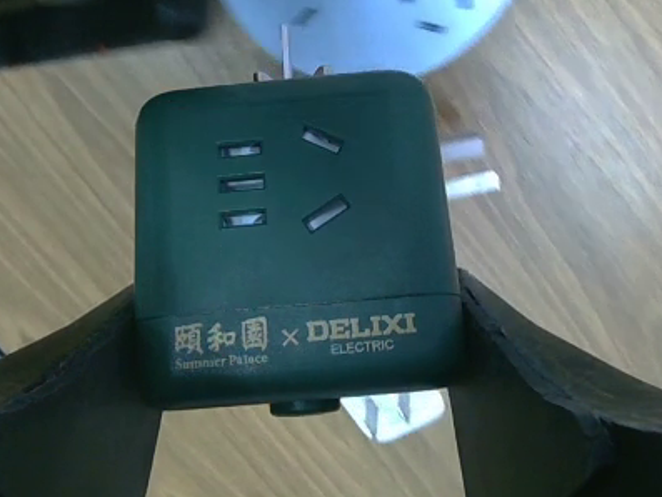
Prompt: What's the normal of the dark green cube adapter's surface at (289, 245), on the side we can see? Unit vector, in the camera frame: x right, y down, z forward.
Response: (-0.03, -0.15, -0.99)

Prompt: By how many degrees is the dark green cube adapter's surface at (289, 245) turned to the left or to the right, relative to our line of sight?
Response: 5° left

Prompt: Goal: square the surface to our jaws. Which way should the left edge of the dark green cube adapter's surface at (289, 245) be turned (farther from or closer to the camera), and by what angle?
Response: turn it 1° closer to the camera

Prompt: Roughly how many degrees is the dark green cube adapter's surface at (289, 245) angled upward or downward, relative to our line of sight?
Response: 9° up

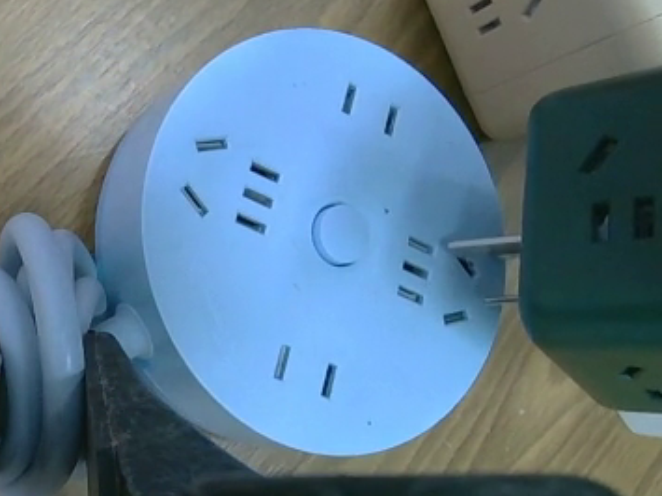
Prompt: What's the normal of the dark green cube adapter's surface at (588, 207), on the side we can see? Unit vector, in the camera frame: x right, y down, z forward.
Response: (-0.57, -0.33, -0.75)

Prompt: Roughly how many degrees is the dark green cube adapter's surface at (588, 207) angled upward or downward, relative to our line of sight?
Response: 23° up

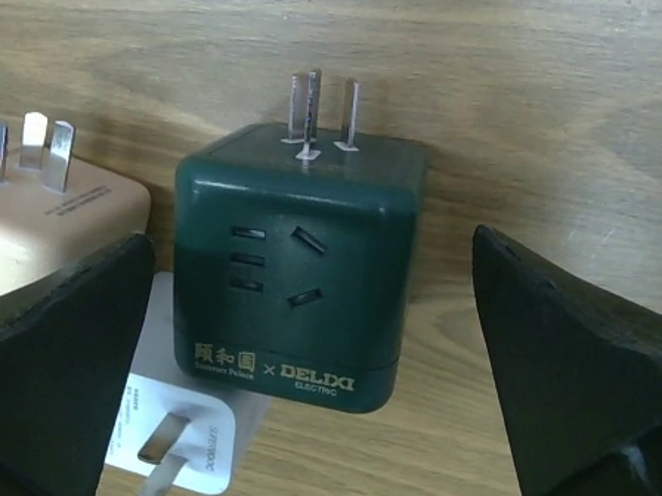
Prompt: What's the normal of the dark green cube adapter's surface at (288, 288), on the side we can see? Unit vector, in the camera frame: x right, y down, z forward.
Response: (-0.19, 0.34, -0.92)

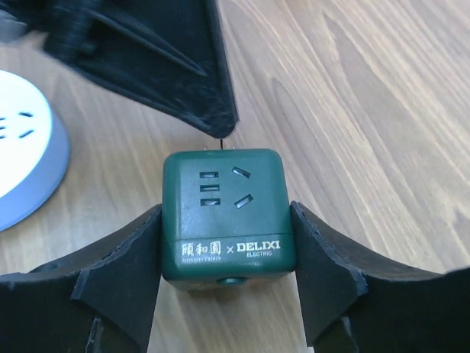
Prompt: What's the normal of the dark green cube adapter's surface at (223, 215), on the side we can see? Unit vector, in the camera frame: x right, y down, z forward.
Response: (0.06, -0.42, -0.91)

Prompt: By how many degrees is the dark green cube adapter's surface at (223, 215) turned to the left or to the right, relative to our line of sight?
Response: 1° right

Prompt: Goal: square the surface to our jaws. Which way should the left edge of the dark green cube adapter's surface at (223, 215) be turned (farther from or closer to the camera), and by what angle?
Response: turn it 5° farther from the camera

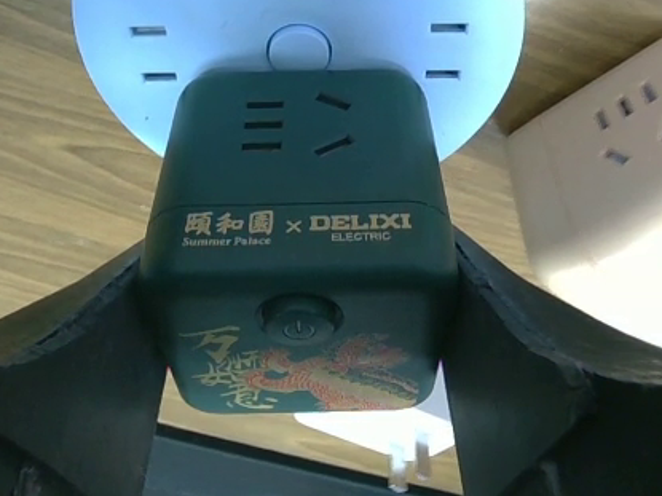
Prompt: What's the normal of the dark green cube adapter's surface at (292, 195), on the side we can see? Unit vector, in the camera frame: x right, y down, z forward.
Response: (-0.02, -0.57, -0.82)

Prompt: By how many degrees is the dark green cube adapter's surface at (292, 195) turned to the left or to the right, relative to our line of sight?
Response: 5° left

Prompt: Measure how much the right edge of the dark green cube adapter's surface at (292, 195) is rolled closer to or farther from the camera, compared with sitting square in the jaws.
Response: 1° closer

